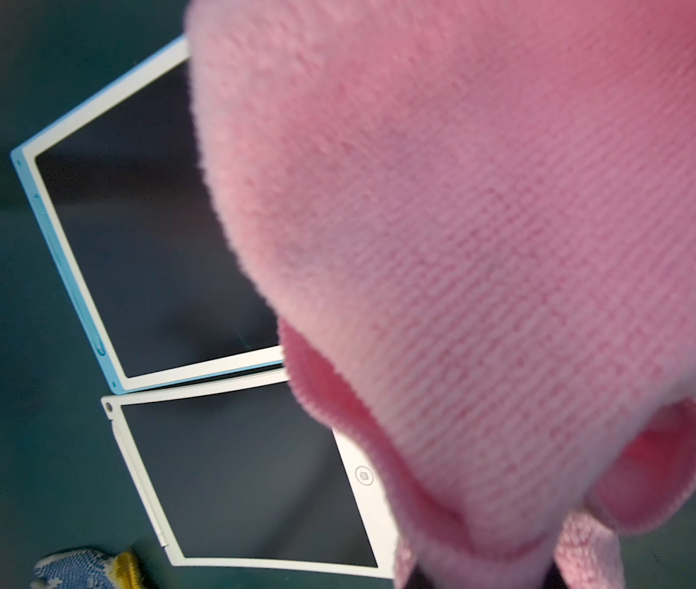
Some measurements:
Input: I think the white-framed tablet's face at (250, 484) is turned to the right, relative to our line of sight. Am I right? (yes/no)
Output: No
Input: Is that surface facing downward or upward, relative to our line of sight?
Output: Downward
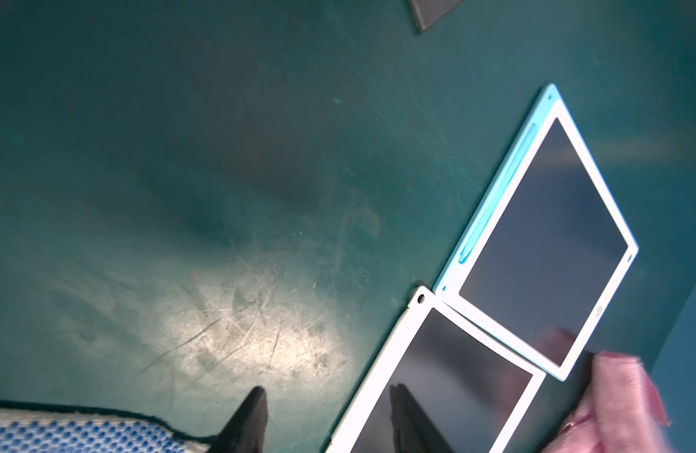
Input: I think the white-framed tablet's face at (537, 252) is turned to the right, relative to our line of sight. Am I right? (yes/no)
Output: Yes
